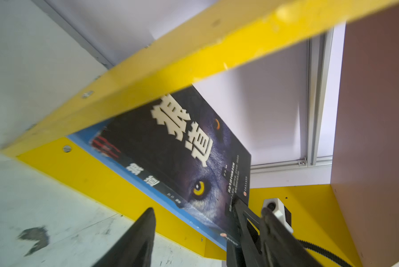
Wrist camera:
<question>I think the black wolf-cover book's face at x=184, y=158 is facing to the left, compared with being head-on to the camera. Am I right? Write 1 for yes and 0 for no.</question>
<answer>0</answer>
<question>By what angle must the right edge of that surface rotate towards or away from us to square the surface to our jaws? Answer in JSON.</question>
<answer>{"turn": "towards", "degrees": 48}</answer>
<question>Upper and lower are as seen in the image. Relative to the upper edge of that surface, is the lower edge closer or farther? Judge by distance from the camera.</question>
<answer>Closer.</answer>
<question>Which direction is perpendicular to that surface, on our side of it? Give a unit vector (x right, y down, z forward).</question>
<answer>x=0.71, y=-0.33, z=-0.62</answer>
